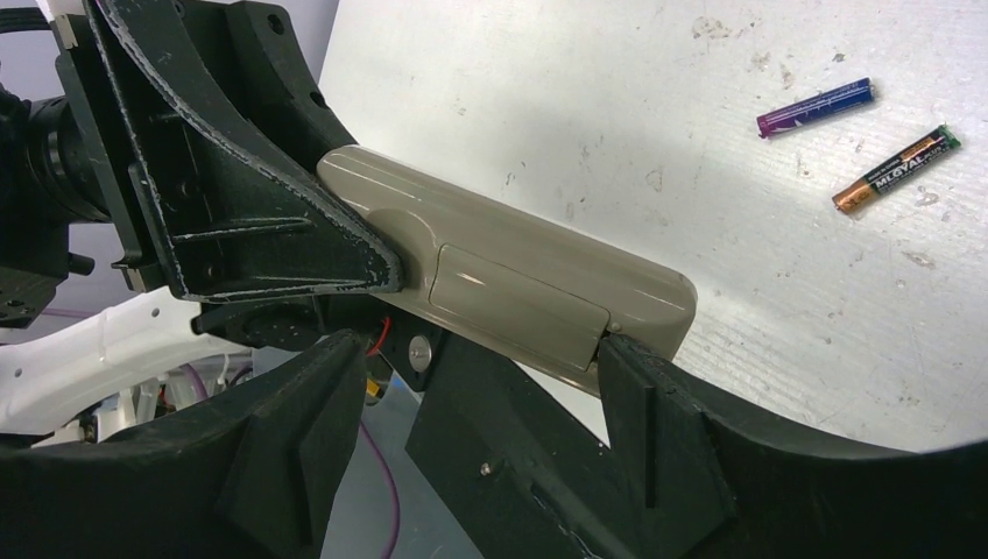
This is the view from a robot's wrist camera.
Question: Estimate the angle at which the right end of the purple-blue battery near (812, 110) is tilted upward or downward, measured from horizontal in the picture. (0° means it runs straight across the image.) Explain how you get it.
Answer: Ends: right (872, 89); left (758, 128)
Result: 19° upward

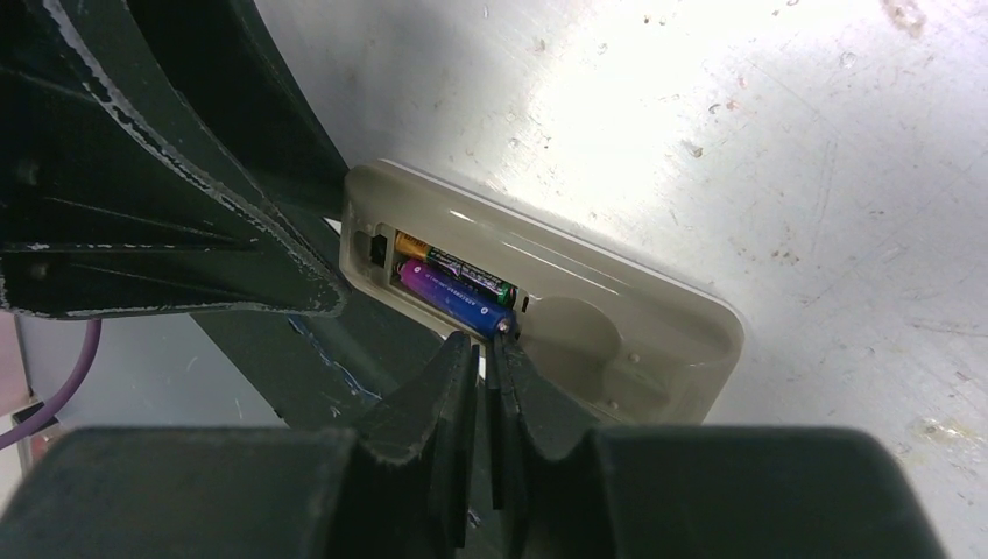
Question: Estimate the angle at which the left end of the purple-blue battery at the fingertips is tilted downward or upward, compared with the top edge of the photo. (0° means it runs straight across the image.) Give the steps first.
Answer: Ends: left (399, 266); right (510, 330)
Result: 30° upward

